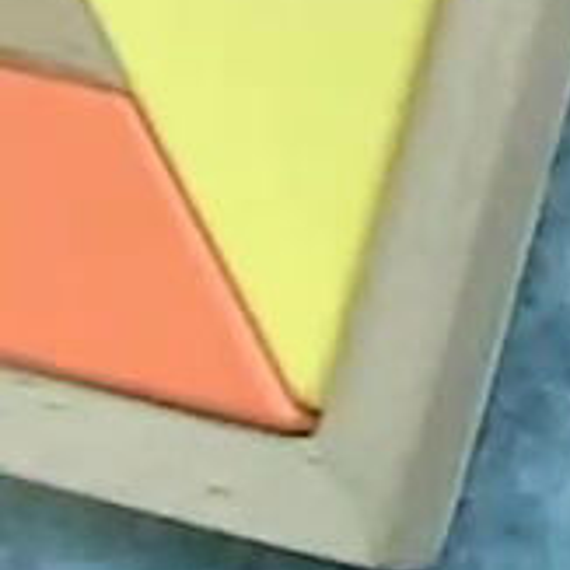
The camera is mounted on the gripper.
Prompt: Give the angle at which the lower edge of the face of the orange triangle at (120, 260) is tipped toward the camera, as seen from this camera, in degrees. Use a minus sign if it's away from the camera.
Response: 10

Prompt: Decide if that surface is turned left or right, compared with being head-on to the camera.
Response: Left

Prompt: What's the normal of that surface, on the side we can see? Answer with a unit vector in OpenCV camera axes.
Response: [-0.54, -0.13, -0.83]

